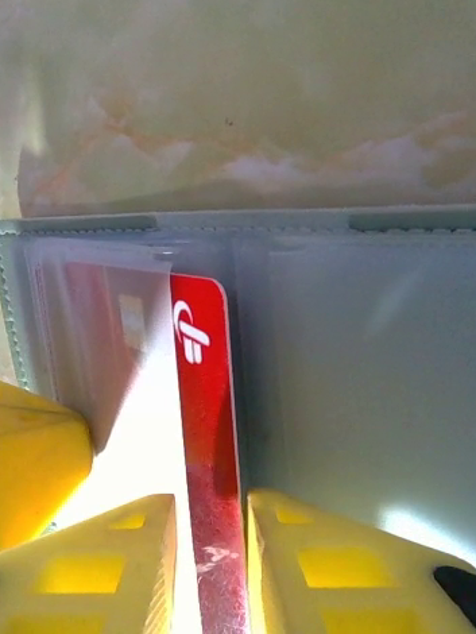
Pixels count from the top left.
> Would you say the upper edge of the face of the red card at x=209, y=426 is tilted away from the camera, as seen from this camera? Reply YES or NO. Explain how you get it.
Normal (right, down, forward): [-0.60, 0.23, -0.77]
Result: NO
